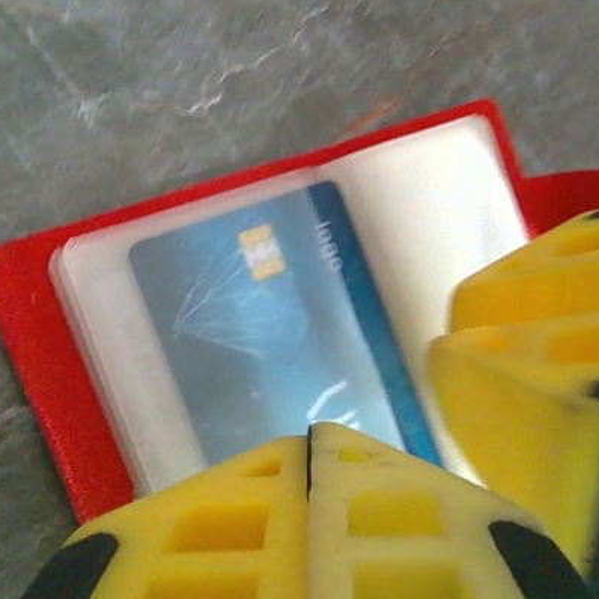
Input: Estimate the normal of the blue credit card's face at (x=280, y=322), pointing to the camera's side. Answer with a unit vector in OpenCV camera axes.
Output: (0.47, -0.13, -0.87)
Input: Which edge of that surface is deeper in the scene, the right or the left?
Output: right
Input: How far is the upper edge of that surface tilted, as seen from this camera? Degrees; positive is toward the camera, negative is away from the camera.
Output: -6
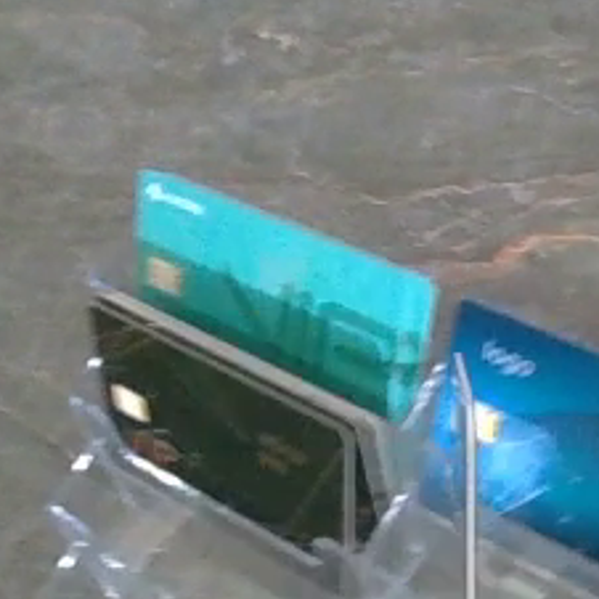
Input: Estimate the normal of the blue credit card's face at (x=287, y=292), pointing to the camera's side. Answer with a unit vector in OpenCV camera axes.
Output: (-0.65, 0.24, -0.72)
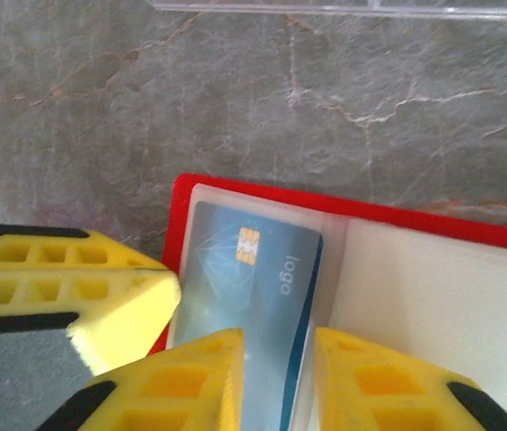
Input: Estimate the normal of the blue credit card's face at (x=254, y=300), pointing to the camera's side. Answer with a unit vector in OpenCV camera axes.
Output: (-0.59, -0.04, -0.81)
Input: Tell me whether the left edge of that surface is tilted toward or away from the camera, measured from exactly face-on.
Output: away
